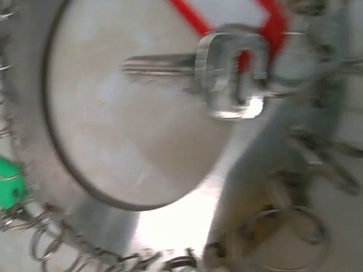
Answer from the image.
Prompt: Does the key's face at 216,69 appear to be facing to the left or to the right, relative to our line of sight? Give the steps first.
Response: Normal (right, down, forward): x=-0.47, y=0.04, z=-0.88
Result: Left

